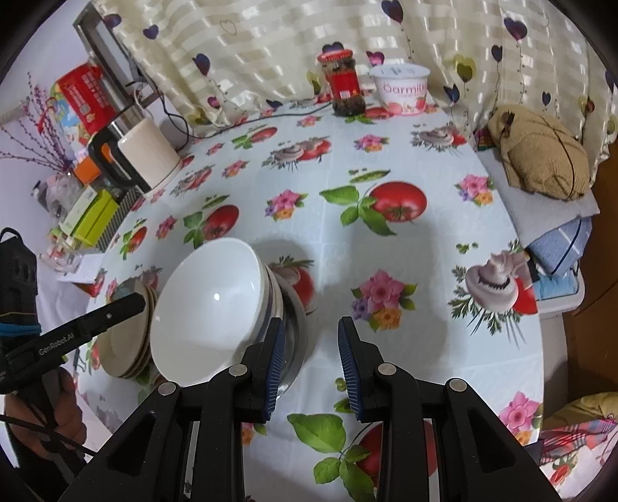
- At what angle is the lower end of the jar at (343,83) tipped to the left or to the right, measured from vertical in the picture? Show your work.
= Ends: lower (351,116); upper (334,50)
Result: To the right by 15°
